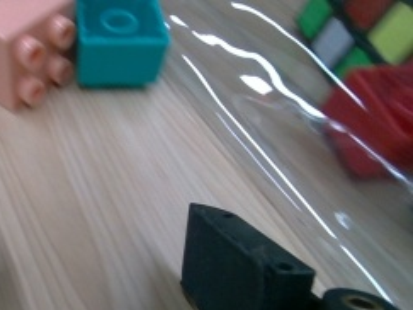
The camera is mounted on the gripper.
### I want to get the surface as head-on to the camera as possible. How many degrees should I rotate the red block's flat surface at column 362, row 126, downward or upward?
Turn it up by 5 degrees

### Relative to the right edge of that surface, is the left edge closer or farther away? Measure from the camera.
Farther away

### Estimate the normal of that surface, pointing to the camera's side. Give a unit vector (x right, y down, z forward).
(-0.89, 0.10, -0.45)

